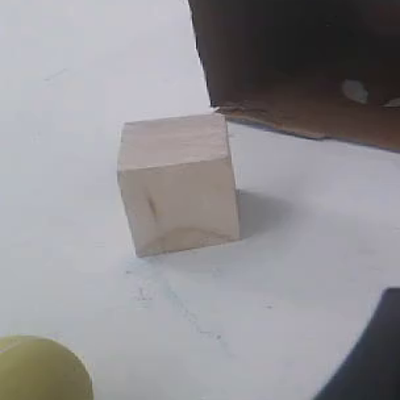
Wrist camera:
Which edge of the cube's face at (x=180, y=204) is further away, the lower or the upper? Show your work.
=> Normal (right, down, forward): (0.01, 0.55, -0.84)
Result: The lower edge
